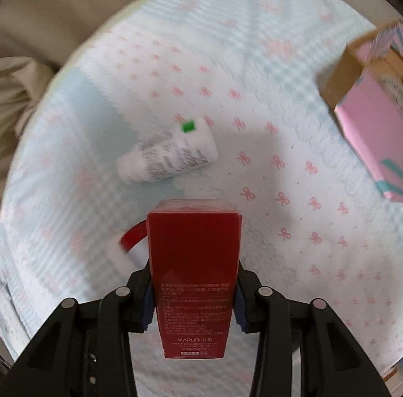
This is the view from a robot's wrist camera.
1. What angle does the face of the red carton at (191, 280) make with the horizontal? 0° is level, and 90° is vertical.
16 degrees
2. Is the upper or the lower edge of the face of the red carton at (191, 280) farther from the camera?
The lower edge
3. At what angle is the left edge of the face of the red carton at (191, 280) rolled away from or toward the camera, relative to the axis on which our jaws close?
0 degrees
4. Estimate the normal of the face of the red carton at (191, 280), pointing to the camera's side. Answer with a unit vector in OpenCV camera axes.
x=0.04, y=0.10, z=-0.99
